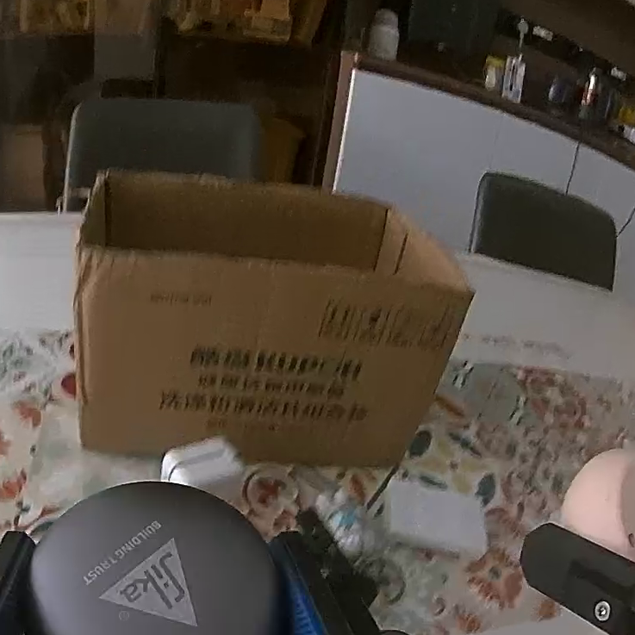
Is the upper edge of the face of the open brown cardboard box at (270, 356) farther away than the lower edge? No.
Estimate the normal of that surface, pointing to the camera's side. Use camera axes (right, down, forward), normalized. [0.16, 0.53, -0.83]
